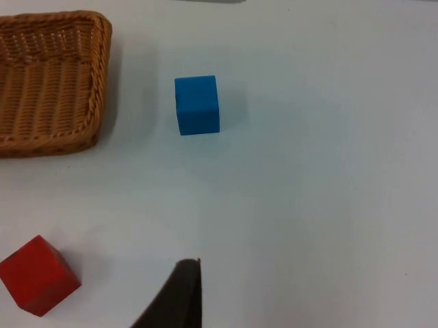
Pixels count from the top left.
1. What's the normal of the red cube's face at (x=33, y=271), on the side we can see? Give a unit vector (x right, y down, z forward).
x=-0.01, y=-0.49, z=-0.87
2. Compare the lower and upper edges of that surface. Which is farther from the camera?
upper
